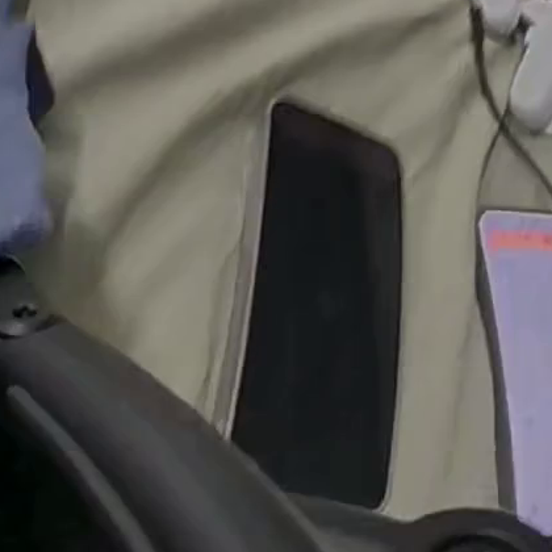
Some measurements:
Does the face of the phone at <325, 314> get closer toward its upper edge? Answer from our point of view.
Nope
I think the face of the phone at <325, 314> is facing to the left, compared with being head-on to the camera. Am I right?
Nope
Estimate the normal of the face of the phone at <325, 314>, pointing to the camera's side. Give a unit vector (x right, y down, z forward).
(0.60, -0.29, -0.75)
